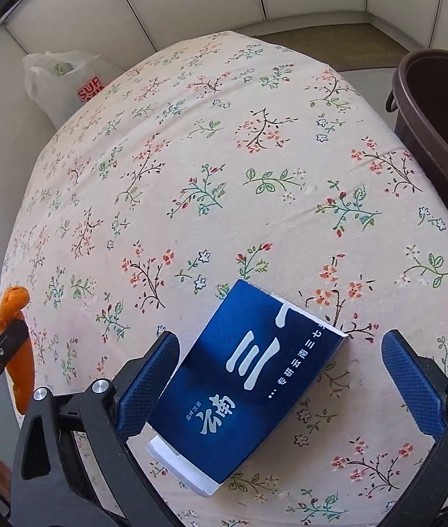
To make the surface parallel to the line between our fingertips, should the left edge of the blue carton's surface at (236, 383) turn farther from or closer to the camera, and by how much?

turn it 8° closer to the camera

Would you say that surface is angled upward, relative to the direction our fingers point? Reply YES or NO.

YES

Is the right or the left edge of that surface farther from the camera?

left

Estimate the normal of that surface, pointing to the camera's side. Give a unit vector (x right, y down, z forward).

x=-0.35, y=-0.25, z=-0.90

